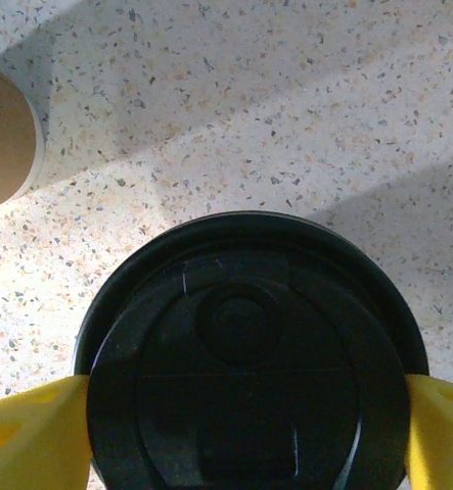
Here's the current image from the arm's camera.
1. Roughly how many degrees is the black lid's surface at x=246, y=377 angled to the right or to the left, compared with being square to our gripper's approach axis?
Left by 1°.
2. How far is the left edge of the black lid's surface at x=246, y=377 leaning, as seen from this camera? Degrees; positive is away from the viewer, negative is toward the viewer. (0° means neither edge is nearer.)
1
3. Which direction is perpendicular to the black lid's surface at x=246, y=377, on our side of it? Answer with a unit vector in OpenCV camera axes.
[-0.06, 0.02, -1.00]
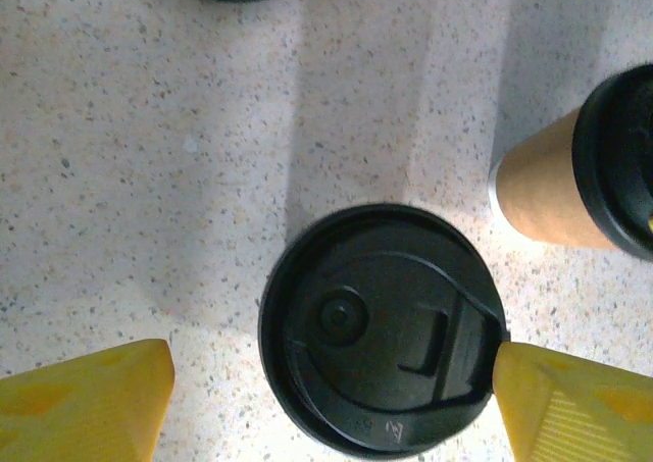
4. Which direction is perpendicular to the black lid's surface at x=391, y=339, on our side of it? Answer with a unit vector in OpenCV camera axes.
[0.14, -0.07, -0.99]
